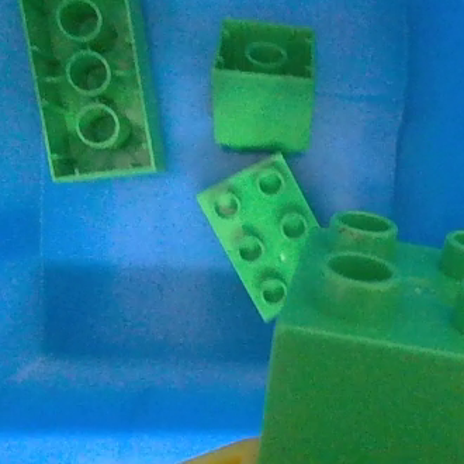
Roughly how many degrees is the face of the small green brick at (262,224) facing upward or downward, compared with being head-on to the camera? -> Down by 1°.
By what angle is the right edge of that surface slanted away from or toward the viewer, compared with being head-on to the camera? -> 0°.
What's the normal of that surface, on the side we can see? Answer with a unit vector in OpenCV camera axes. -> [-0.05, 0.02, -1.00]
